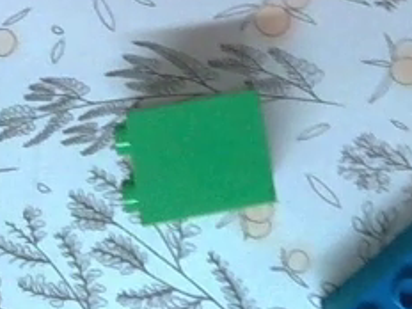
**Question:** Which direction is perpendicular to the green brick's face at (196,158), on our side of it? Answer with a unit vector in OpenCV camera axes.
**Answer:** (-0.03, 0.13, -0.99)

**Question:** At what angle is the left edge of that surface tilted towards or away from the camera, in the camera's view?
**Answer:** away from the camera by 3 deg

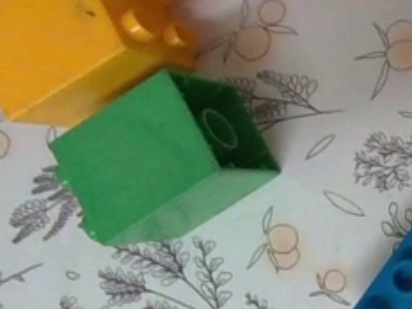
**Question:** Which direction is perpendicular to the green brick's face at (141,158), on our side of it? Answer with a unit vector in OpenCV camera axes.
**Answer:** (-0.55, -0.05, -0.84)

